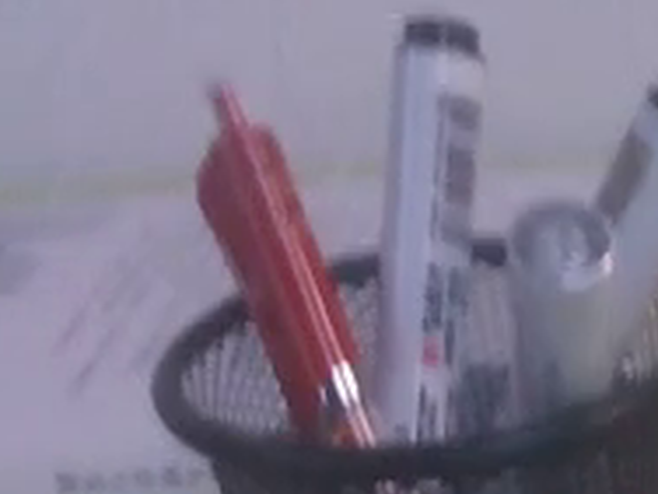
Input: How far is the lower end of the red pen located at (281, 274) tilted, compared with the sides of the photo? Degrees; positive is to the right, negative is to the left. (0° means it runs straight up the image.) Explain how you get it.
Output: Ends: lower (347, 450); upper (211, 86)
Result: 21
